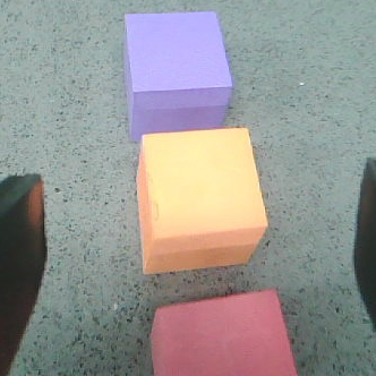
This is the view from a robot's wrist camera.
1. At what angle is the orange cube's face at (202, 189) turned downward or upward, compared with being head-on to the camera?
upward by 24 degrees
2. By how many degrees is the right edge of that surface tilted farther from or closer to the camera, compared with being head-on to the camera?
farther from the camera by 7 degrees
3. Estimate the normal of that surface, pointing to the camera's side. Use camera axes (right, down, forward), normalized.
[0.09, -0.41, -0.91]
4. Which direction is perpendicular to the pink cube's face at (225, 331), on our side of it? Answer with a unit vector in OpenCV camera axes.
[0.10, -0.41, -0.90]
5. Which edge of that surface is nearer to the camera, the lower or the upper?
the lower edge
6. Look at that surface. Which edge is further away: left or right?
the right edge
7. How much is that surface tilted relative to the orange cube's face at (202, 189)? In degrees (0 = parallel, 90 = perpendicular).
1 degree
